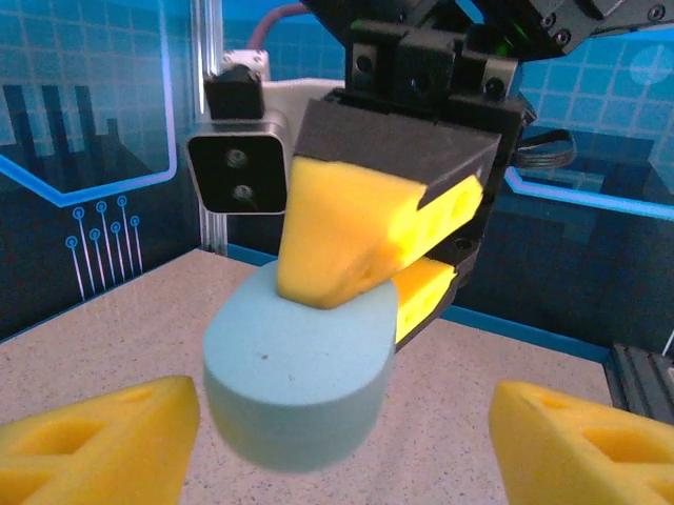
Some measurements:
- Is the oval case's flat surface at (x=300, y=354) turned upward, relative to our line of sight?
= yep
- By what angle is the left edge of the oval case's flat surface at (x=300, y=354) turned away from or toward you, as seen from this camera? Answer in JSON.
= {"direction": "toward", "degrees": 1}
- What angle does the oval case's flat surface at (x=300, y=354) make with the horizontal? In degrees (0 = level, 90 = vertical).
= 2 deg
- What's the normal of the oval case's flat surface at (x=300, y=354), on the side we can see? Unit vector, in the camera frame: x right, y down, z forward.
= (0.05, -0.90, -0.43)
